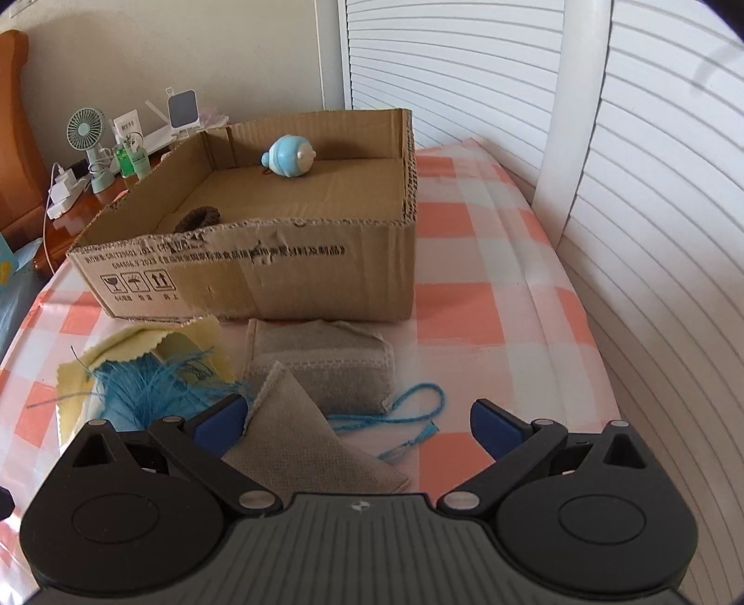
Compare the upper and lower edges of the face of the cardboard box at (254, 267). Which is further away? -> Lower.
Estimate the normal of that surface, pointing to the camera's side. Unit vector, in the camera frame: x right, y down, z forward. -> [-0.06, 0.71, -0.70]
